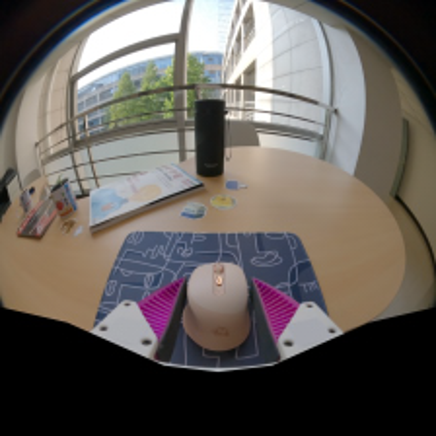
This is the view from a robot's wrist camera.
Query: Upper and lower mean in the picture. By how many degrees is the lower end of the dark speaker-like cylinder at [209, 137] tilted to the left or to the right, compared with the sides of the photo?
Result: 2 deg right
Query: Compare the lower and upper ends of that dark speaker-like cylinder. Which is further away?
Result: lower
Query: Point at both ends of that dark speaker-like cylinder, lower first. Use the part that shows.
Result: [210, 176] and [208, 100]
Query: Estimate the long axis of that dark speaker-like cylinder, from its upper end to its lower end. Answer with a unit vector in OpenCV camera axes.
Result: x=0.01, y=0.80, z=0.60
